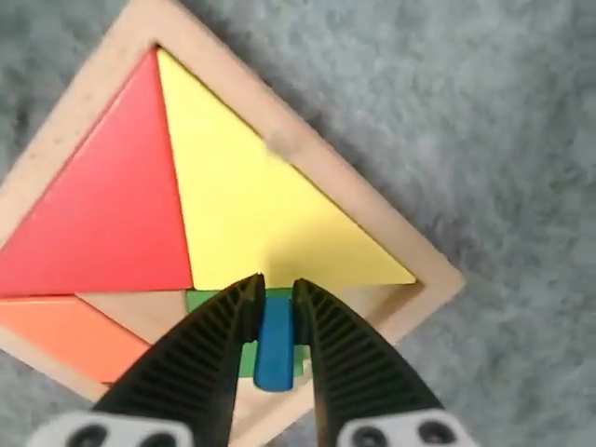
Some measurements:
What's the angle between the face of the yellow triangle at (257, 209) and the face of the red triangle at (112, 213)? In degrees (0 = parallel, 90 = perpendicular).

1°.

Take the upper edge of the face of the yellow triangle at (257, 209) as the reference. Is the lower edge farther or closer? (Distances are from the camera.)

Farther.

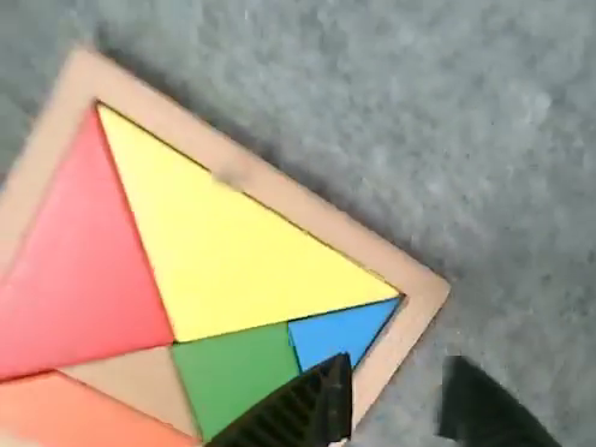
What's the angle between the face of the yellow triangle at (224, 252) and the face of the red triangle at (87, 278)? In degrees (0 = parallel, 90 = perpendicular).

2°.

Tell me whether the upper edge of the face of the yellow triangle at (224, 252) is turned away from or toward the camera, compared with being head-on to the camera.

Toward the camera.

